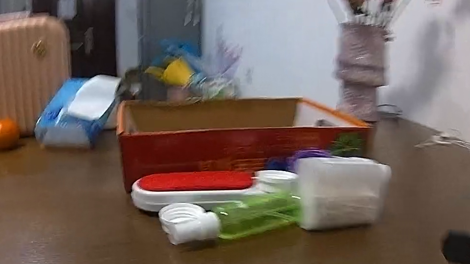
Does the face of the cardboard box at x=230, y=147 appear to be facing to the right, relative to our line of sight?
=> yep
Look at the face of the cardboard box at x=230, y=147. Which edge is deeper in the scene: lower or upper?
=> lower
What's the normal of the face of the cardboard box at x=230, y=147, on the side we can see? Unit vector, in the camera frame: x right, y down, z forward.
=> x=0.29, y=0.30, z=-0.91
